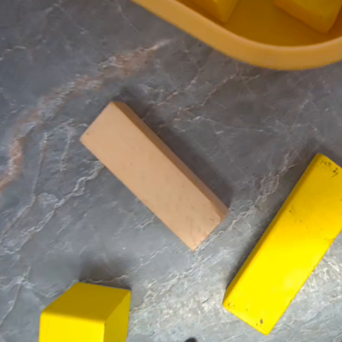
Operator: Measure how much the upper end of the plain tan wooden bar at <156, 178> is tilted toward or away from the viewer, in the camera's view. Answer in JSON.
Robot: {"direction": "away", "degrees": 8}
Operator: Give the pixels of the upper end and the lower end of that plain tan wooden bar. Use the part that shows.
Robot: <95, 116> and <210, 233>
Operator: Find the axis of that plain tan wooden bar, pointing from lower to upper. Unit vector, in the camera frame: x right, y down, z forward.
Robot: x=-0.71, y=-0.70, z=0.12
